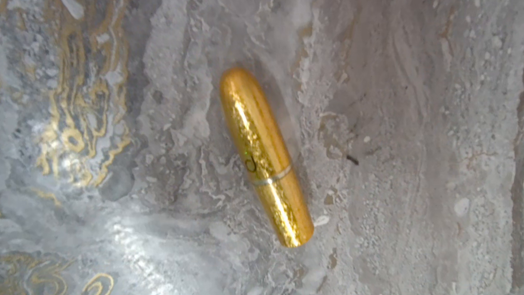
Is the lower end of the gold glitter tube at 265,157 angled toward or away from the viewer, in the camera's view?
away from the viewer

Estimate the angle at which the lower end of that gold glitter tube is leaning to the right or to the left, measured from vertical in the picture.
21° to the right

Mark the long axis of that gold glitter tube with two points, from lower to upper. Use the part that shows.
299,246 and 231,68

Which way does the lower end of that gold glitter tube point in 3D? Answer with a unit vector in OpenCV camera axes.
x=0.37, y=0.90, z=0.24

